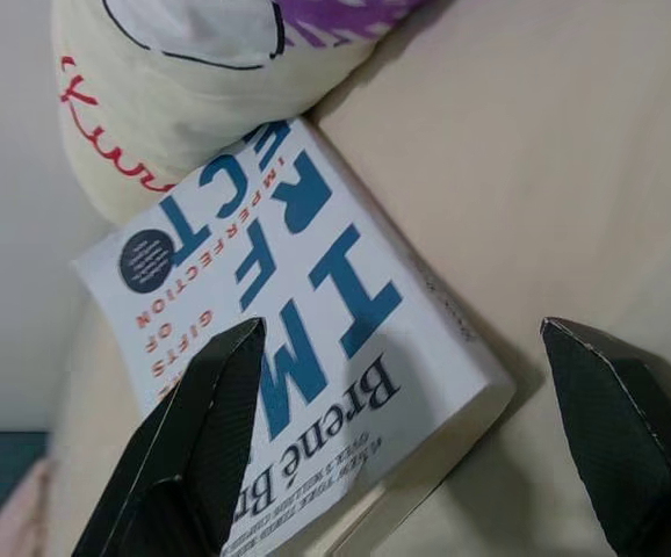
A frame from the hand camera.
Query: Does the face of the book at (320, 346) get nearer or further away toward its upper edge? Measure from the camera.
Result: further away
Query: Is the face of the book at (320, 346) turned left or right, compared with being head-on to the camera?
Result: left
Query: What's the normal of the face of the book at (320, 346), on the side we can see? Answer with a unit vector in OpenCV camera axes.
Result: [-0.73, -0.35, -0.59]
